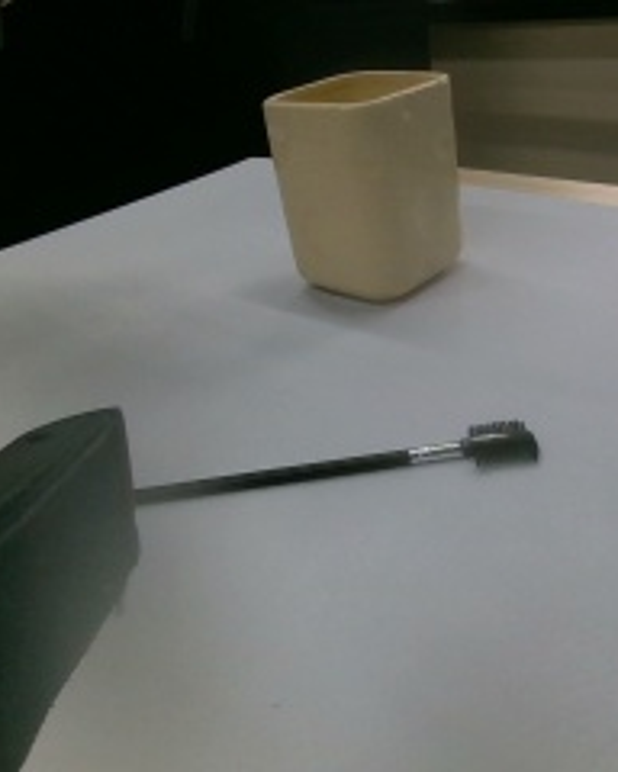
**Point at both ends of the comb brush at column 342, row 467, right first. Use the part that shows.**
column 537, row 438 and column 136, row 497

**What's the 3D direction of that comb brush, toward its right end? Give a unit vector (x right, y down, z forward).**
x=0.98, y=-0.15, z=-0.14

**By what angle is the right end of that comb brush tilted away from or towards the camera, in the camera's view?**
towards by 7°

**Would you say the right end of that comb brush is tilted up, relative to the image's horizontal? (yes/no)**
yes

